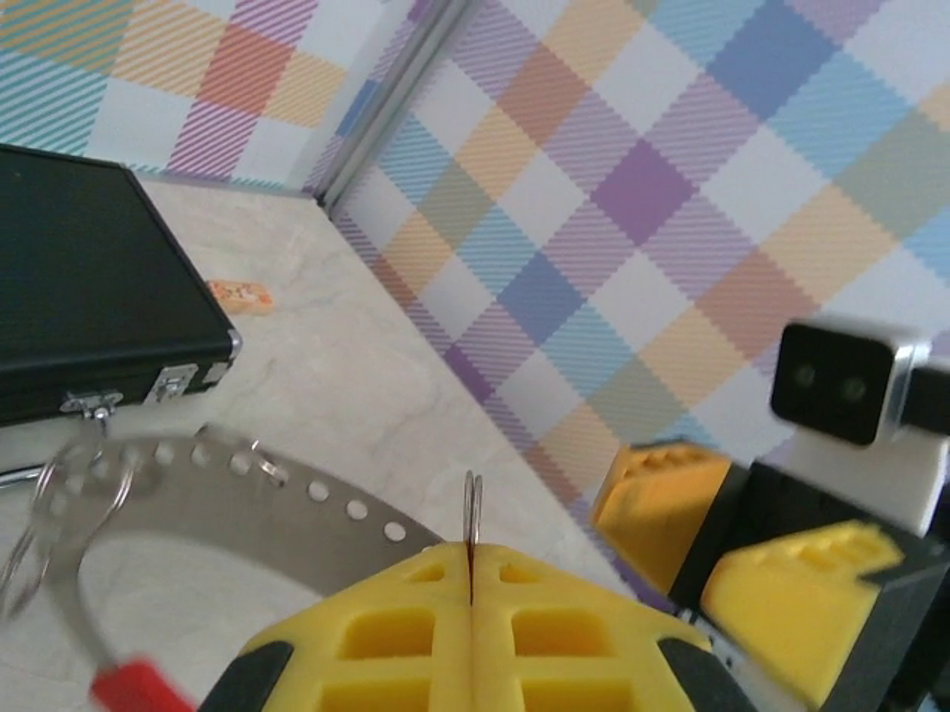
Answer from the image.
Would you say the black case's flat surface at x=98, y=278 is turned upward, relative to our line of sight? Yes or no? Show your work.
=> Normal (right, down, forward): (0.63, -0.64, -0.45)
Result: yes
